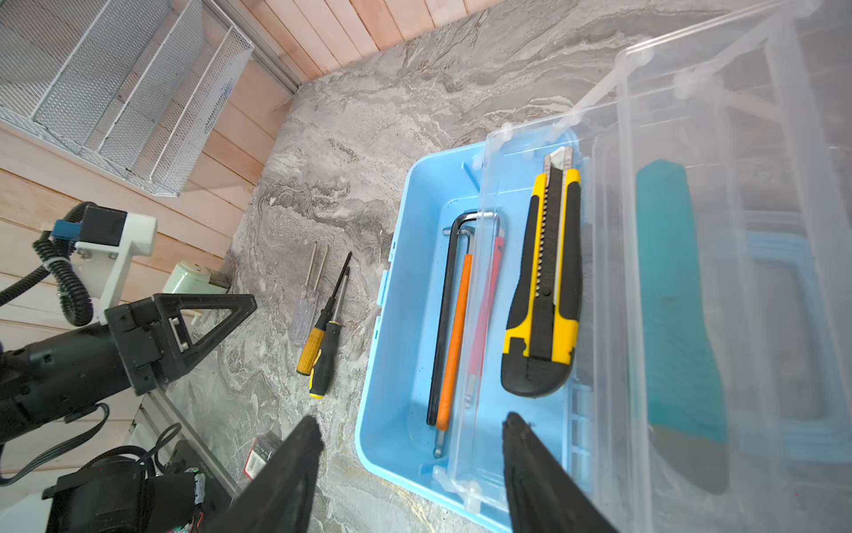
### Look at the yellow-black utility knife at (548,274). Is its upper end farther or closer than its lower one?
Farther

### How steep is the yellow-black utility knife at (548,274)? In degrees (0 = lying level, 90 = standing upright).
2 deg

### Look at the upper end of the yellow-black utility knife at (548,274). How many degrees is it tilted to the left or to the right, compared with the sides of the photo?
Right by 6 deg

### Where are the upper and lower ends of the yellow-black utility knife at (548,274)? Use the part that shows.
(561,147) and (535,400)

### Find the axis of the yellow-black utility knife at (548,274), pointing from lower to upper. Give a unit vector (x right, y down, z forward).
x=0.23, y=-0.92, z=0.31

